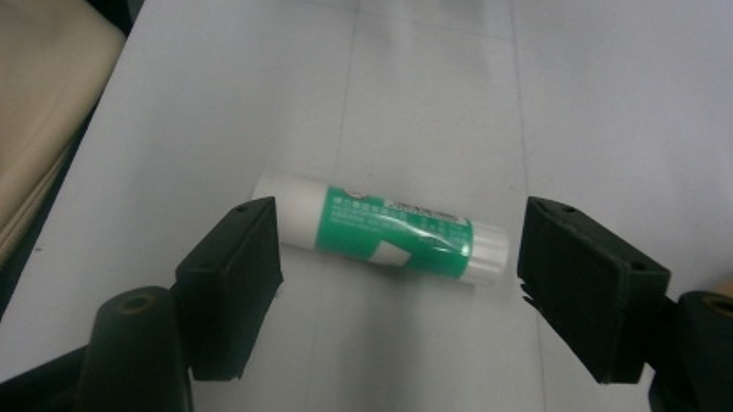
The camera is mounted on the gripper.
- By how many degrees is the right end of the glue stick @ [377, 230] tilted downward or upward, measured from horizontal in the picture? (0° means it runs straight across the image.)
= 13° downward.
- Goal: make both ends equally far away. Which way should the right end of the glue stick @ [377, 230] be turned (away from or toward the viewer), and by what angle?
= Turn it 6° toward the viewer.
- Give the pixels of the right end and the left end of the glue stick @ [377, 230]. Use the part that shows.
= [506, 261] and [251, 200]
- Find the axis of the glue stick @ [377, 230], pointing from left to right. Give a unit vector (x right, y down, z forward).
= x=0.97, y=0.24, z=0.05
